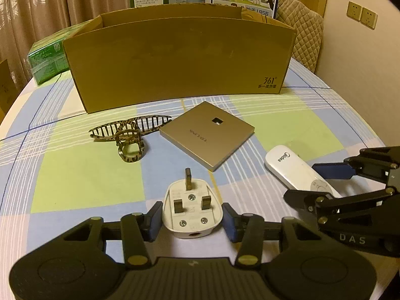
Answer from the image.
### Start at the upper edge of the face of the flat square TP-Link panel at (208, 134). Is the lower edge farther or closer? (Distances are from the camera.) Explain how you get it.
Normal (right, down, forward): [0.05, -0.65, -0.76]
Result: closer

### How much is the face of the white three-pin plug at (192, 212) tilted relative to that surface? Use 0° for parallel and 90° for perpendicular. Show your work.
Normal (right, down, forward): [0.04, -0.69, -0.72]
Other normal: [0.05, -0.65, -0.76]
Result: 3 degrees

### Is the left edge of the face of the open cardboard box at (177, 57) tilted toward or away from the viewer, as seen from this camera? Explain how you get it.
Normal (right, down, forward): [0.21, 0.77, -0.60]
Result: toward

